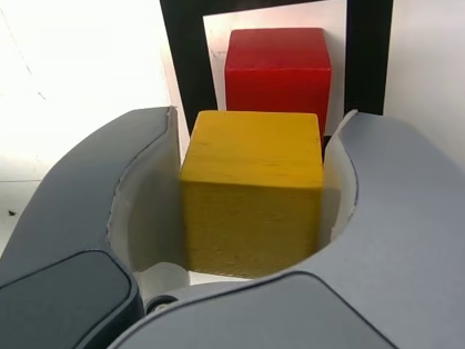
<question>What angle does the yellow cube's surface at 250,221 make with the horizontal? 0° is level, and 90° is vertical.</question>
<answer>9°</answer>
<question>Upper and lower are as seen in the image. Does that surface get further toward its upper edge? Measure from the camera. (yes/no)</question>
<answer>no</answer>
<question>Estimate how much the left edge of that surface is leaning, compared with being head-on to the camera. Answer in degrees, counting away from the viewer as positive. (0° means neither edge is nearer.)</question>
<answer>8</answer>
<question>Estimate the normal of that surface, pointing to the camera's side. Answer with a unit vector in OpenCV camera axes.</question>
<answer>x=-0.14, y=0.52, z=-0.84</answer>
